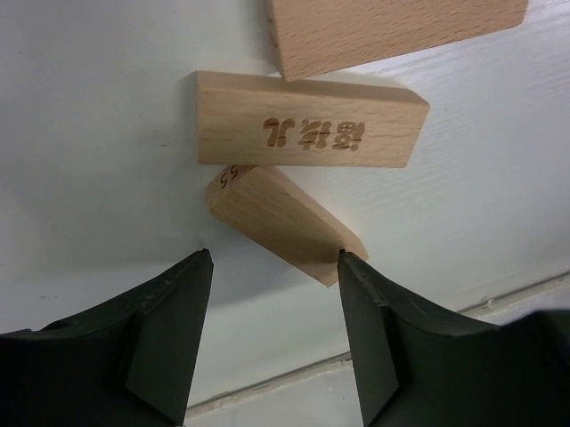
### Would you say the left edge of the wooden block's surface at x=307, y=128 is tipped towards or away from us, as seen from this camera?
Towards

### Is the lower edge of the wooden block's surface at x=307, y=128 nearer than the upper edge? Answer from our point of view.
No

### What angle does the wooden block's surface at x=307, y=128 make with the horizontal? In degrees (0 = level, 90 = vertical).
1°

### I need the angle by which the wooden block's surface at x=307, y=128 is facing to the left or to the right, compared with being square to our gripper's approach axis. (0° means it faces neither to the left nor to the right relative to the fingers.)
12° right

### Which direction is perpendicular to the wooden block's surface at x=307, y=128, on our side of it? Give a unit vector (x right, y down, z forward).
(0.20, 0.62, -0.75)

